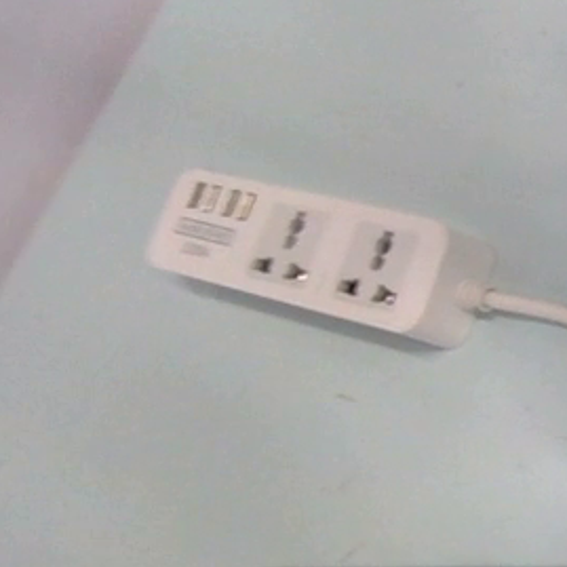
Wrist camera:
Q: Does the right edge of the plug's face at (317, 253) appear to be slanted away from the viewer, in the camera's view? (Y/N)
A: N
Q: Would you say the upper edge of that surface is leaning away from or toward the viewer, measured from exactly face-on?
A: away from the viewer
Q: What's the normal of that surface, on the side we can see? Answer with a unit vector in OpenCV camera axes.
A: x=-0.72, y=-0.29, z=-0.64
